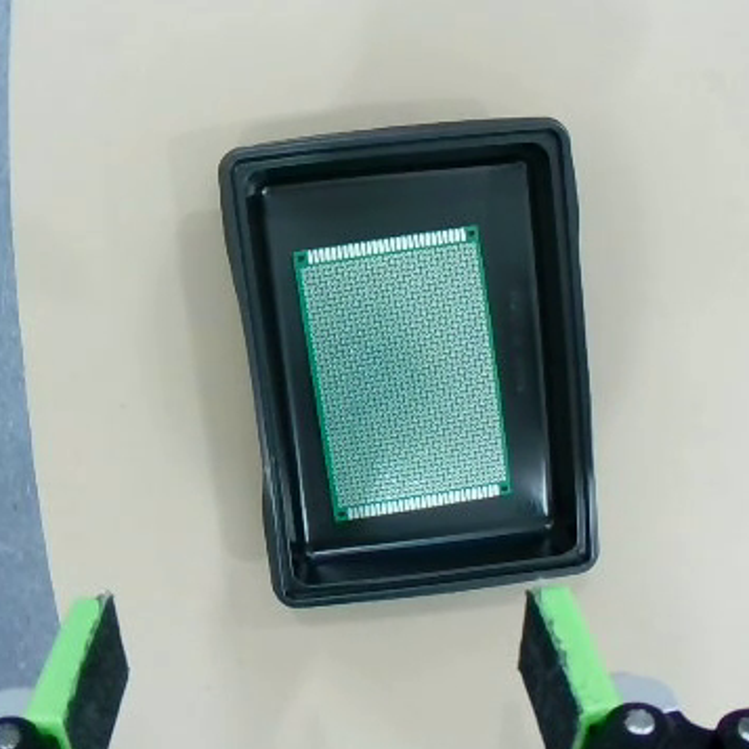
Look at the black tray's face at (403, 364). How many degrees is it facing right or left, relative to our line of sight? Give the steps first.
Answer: Normal (right, down, forward): (0.04, 0.15, -0.99)
Result: 4° right
